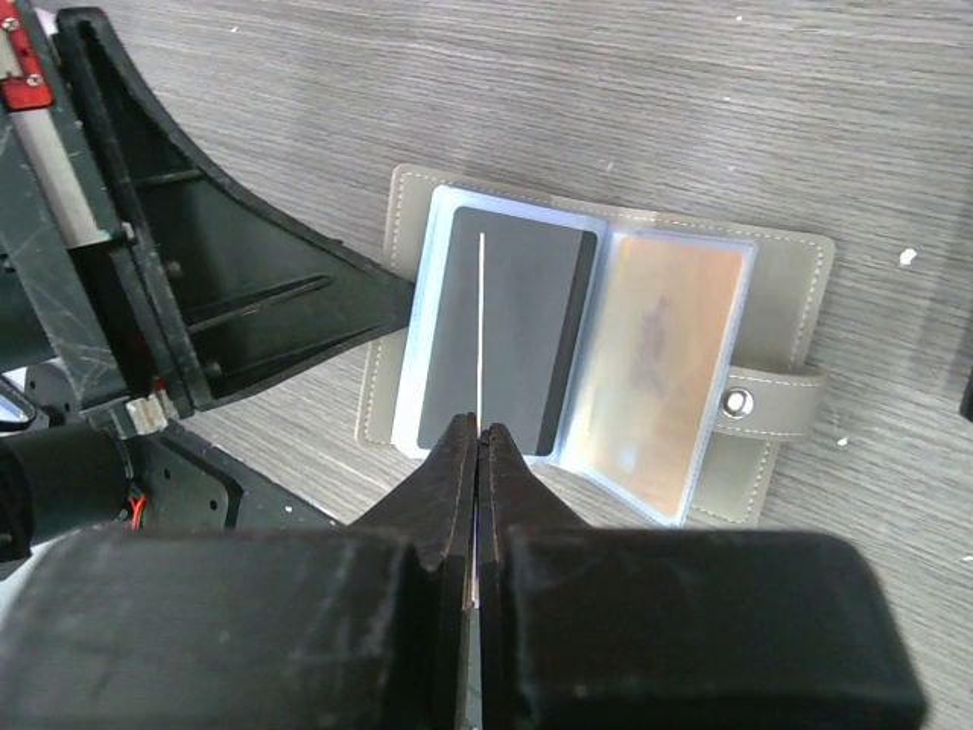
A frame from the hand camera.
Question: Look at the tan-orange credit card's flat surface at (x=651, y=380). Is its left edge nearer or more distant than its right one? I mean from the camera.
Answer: More distant.

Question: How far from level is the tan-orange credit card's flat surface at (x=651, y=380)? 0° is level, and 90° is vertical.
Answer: 27°.

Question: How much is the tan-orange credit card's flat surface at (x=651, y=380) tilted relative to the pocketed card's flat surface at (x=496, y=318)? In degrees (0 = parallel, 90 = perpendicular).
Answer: 56°.

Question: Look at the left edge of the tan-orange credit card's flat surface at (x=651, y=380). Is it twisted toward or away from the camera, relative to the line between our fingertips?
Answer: Away.

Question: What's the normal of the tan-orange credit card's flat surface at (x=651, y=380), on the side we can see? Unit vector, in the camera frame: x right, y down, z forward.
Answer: x=-0.79, y=-0.04, z=-0.61

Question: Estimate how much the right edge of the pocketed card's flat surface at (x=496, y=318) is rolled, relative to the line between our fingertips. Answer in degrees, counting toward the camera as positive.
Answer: -2

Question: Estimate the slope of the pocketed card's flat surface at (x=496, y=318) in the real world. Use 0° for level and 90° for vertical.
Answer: 28°.

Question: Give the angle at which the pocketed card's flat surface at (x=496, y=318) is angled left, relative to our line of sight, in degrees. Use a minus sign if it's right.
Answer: -3

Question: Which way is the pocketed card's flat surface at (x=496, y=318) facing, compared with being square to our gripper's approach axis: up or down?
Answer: Up.

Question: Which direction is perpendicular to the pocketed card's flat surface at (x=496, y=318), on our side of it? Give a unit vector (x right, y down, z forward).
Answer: x=0.03, y=0.17, z=-0.99

